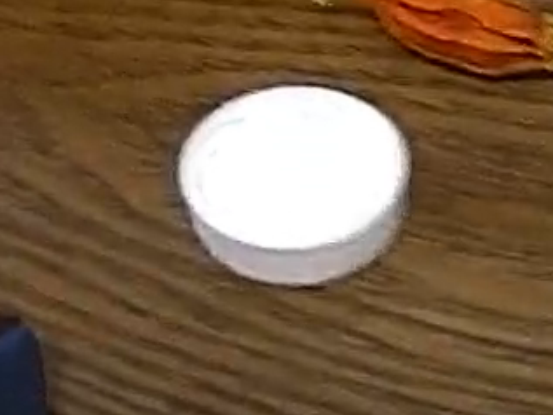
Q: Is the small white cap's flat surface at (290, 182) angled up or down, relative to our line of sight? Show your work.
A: Normal (right, down, forward): [-0.12, -0.63, -0.76]
Result: up
